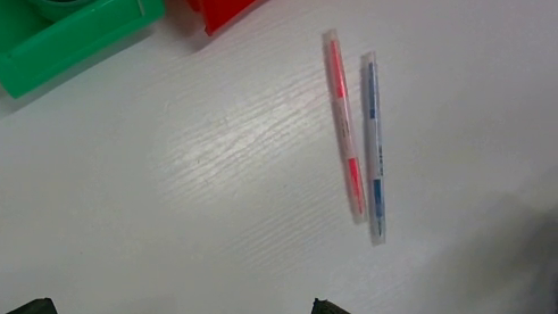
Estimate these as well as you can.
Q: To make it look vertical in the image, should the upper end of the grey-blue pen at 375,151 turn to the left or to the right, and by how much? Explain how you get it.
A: Ends: upper 371,52; lower 377,243
Result: Turn it 2° right
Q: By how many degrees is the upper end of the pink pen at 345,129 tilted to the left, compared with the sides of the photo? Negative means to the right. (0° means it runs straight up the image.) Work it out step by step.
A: Ends: upper 328,30; lower 361,221
Result: 10
